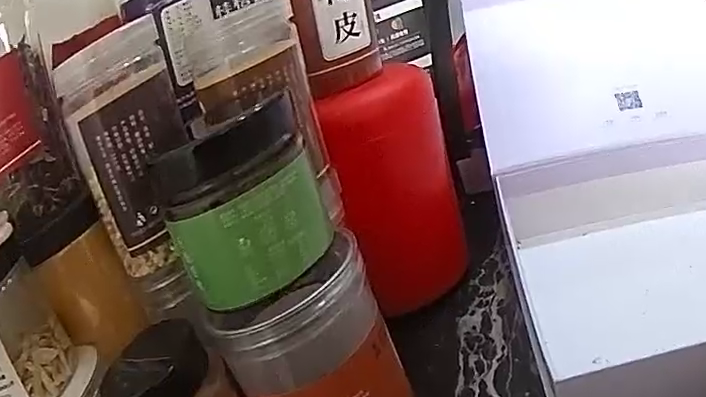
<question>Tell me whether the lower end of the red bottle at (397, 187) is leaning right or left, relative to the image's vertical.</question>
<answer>right</answer>
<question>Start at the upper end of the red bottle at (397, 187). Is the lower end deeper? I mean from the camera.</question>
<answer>yes</answer>
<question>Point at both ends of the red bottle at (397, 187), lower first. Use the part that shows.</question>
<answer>(434, 303) and (367, 71)</answer>
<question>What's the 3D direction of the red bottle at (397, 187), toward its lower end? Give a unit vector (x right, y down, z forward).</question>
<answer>x=0.33, y=0.89, z=0.33</answer>
